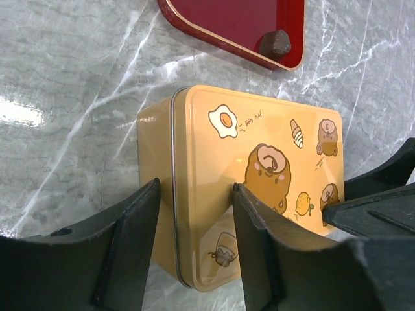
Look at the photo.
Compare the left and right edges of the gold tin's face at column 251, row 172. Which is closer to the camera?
Left.

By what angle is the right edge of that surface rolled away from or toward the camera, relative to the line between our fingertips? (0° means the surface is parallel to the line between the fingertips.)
39° away.

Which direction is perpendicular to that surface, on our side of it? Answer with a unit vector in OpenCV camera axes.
x=0.62, y=-0.01, z=-0.78

